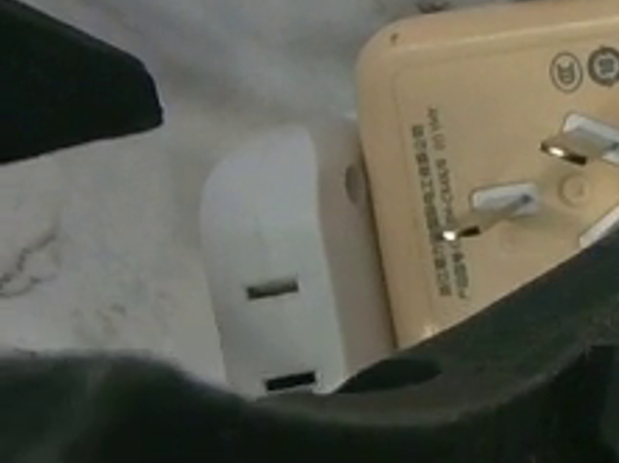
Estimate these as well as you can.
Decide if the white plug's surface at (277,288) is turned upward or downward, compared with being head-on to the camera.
Down.
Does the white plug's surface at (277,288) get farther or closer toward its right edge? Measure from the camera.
Closer.
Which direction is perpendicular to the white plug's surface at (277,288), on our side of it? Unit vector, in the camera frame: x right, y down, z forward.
(-0.48, 0.14, -0.87)
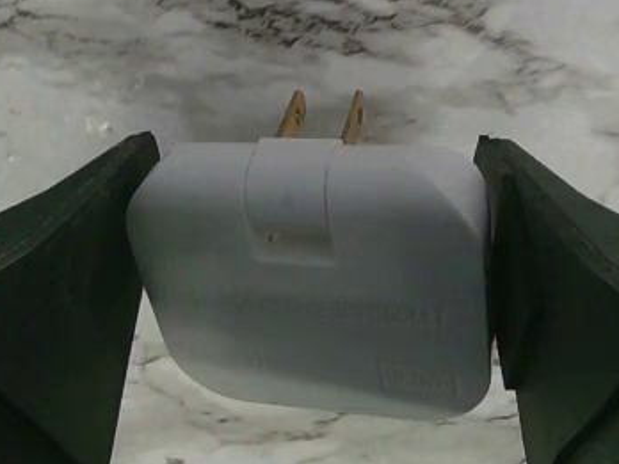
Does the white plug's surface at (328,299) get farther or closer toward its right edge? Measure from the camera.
Closer.
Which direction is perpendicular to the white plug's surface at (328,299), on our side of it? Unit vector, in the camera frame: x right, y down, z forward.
(-0.26, 0.56, -0.79)
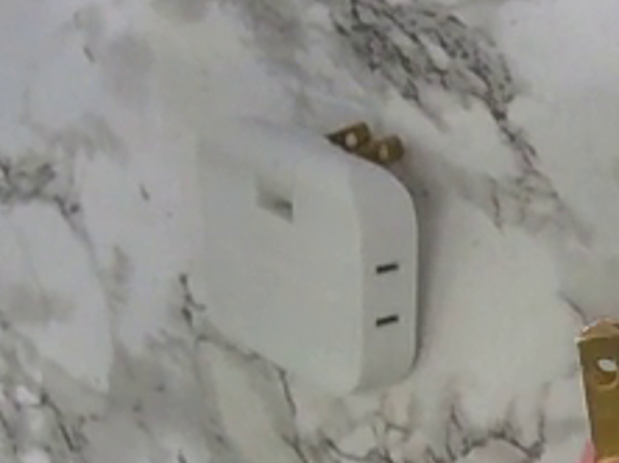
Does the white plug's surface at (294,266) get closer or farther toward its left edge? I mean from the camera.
Farther.
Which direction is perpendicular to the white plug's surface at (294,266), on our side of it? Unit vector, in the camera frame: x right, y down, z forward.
(-0.82, 0.12, -0.56)
